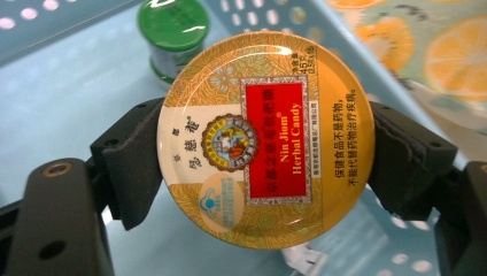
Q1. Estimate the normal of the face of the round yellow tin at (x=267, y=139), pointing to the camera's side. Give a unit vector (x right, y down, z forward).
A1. (0.00, 0.00, -1.00)

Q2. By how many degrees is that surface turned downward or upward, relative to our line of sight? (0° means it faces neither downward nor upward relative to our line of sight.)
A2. 0°.

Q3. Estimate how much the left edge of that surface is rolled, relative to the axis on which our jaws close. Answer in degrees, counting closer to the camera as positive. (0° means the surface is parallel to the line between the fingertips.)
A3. 0

